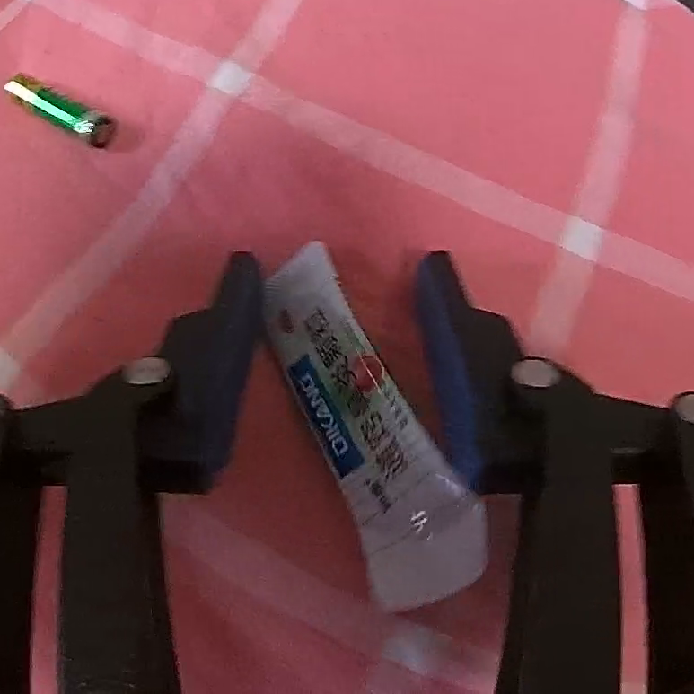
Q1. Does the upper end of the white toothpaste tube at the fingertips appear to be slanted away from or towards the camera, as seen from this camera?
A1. Away

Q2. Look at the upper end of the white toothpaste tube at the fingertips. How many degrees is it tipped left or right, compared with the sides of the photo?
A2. Left by 27 deg

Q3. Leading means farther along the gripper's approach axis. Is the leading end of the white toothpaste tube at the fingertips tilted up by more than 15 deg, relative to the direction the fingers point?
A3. Yes

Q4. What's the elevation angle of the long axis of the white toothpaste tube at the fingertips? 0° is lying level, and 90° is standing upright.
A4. 10 deg

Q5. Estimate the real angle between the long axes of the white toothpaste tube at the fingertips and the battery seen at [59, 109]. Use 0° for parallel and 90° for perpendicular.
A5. 39 deg

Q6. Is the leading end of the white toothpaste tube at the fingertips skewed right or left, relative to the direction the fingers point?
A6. Left

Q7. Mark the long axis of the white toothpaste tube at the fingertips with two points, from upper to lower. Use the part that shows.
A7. [277, 256] and [453, 595]

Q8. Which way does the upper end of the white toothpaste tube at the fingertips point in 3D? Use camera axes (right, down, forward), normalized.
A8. x=-0.41, y=-0.82, z=0.40

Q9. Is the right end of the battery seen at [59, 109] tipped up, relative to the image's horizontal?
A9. No

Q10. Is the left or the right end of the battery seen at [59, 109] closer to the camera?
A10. Right

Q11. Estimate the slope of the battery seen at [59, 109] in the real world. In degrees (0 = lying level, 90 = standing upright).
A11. 0 deg

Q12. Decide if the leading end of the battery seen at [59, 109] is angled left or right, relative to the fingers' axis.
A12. Left

